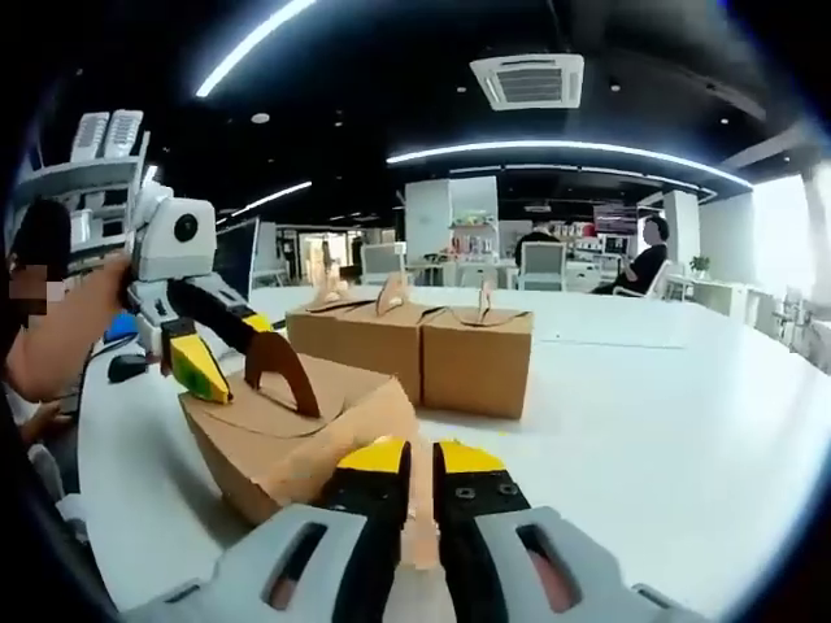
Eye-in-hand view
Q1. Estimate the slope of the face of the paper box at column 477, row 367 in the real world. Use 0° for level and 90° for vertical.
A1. 89°

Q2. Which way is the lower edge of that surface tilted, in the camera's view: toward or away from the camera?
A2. away

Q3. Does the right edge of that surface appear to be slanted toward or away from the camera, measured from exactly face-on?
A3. toward

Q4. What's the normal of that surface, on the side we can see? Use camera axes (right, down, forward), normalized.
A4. (-0.40, 0.20, -0.90)

